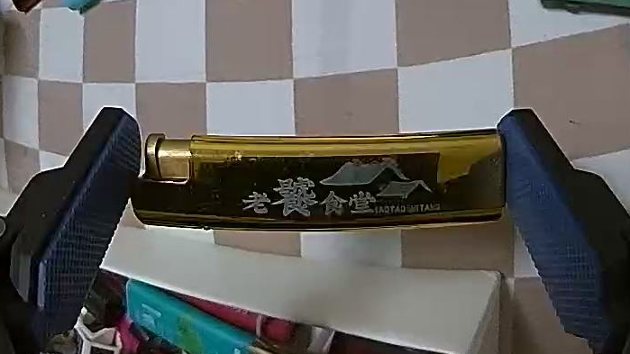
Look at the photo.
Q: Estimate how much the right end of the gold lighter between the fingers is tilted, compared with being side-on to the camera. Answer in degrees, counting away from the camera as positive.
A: -2
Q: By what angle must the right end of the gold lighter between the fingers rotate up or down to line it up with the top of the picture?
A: Turn it 1° down.
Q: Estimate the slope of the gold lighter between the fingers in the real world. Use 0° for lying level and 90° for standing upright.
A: 25°.
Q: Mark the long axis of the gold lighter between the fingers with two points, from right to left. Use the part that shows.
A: (507, 175) and (132, 180)
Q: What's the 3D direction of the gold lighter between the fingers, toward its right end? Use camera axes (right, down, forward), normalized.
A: [1.00, -0.01, -0.04]
